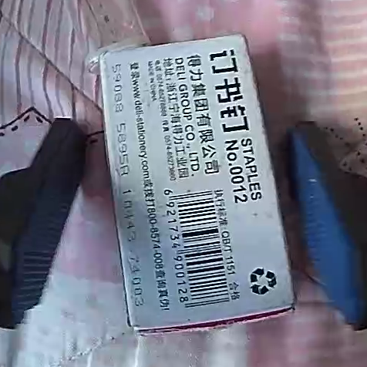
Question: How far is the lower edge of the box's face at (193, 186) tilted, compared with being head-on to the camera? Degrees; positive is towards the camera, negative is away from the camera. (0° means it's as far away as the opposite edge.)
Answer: 8

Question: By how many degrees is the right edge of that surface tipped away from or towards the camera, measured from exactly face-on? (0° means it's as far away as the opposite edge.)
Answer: Towards by 1 degree.

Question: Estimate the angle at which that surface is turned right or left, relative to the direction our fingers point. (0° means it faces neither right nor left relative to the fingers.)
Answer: Left by 4 degrees.

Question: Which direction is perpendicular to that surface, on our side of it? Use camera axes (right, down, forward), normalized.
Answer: [-0.03, -0.14, -0.99]

